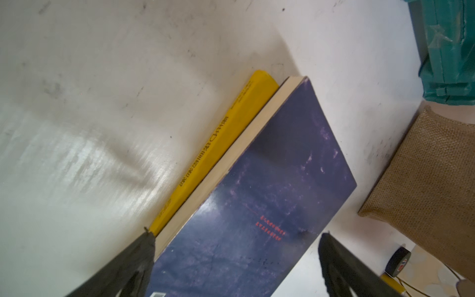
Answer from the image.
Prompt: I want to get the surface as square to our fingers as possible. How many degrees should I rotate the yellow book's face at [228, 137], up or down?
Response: Turn it 15 degrees down.

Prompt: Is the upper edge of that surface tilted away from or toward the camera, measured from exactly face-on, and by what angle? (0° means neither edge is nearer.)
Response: 8 degrees toward.

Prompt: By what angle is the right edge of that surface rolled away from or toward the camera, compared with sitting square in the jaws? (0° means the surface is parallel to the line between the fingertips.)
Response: 12 degrees away.

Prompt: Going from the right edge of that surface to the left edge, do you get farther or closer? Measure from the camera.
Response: Closer.

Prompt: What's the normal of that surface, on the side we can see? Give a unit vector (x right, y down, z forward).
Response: x=0.22, y=0.21, z=-0.95

